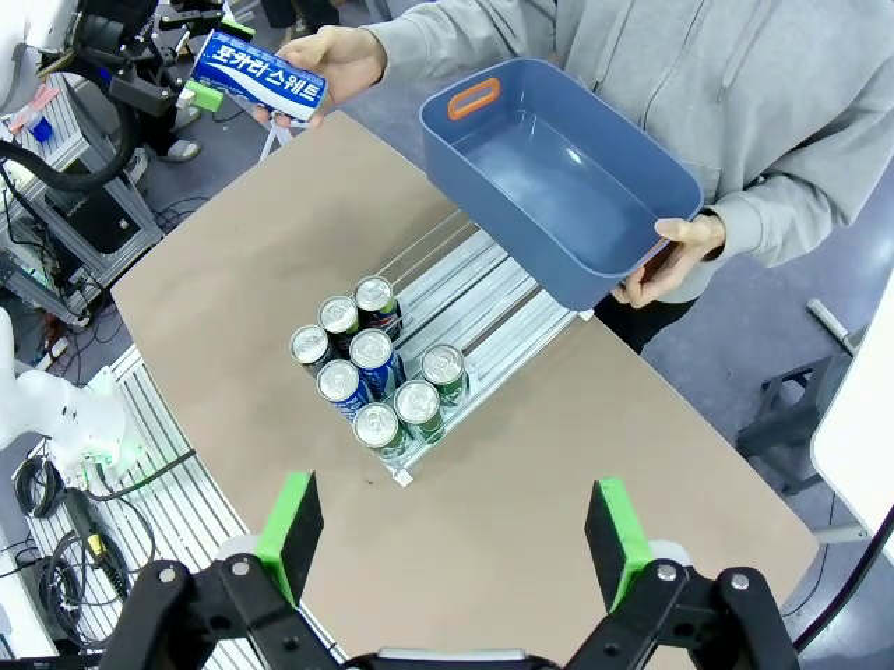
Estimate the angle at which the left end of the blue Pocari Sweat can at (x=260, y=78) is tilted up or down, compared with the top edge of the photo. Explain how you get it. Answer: Ends: left (x=200, y=54); right (x=321, y=104)
Result: up by 23 degrees
